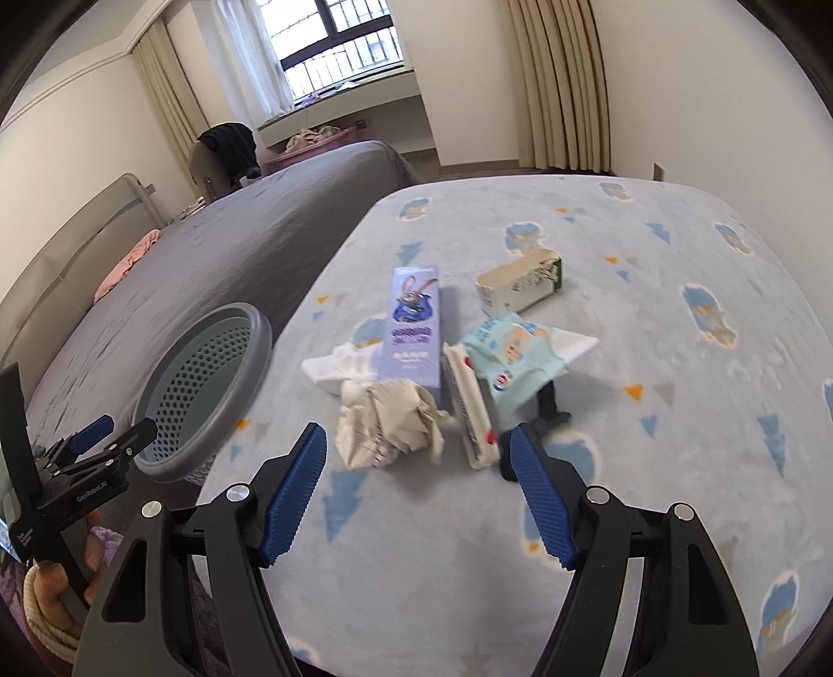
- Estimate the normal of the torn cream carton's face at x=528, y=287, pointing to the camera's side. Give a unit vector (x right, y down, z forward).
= x=0.37, y=0.48, z=-0.79
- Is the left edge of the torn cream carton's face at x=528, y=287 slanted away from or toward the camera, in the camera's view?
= Toward the camera.
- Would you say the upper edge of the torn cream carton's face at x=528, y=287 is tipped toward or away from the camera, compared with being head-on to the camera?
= Toward the camera.
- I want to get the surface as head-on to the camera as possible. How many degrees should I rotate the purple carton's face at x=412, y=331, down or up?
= Turn it down by 46°.
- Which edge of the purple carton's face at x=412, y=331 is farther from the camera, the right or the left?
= The left edge.
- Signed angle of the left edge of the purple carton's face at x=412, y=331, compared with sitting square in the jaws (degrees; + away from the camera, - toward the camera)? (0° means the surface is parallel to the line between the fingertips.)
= 8
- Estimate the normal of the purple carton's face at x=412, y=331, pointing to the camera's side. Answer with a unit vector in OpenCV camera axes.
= x=-0.14, y=-0.70, z=-0.70
